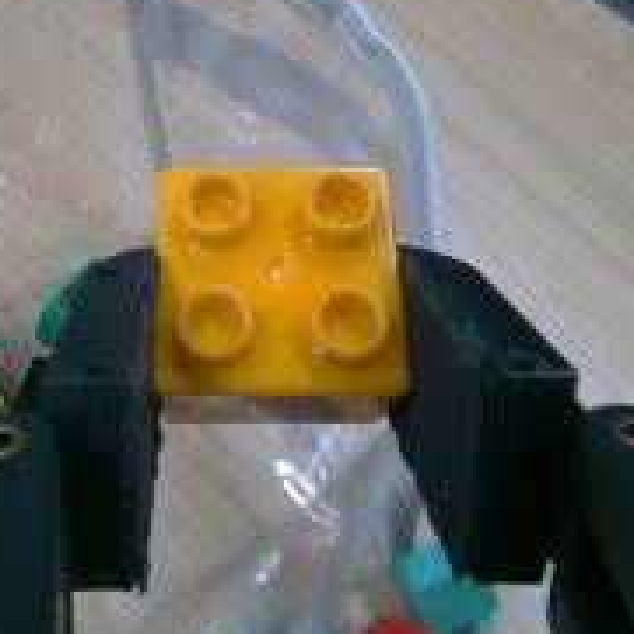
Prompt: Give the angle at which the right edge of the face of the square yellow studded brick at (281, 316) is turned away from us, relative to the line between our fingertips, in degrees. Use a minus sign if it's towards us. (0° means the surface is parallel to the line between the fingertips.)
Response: -2

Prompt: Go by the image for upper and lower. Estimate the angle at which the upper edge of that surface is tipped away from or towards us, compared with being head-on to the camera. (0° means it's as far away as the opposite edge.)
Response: 20 degrees away.

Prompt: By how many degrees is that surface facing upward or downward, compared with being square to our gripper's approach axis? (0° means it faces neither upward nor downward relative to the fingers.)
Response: 43 degrees up.

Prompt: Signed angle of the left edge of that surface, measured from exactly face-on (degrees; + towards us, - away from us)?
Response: 3

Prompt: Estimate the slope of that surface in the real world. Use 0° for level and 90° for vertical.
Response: 7 degrees.

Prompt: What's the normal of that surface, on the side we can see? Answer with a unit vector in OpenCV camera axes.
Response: x=0.09, y=-0.35, z=-0.93

